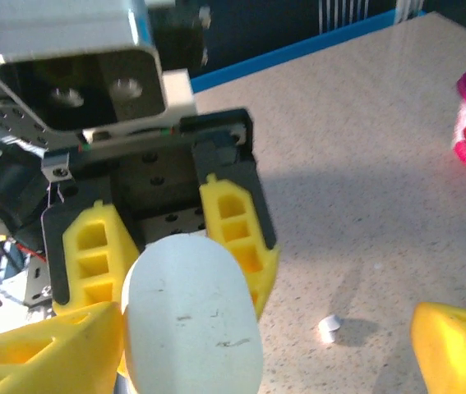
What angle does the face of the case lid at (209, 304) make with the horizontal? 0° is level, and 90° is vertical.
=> 27 degrees
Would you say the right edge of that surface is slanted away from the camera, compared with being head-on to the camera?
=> Yes
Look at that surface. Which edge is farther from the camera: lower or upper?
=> The upper edge
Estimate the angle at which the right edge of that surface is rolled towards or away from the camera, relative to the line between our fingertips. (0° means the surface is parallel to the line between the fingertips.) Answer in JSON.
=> {"direction": "away", "degrees": 18}
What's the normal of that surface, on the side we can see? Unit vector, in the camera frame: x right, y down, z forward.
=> [0.21, -0.47, -0.86]
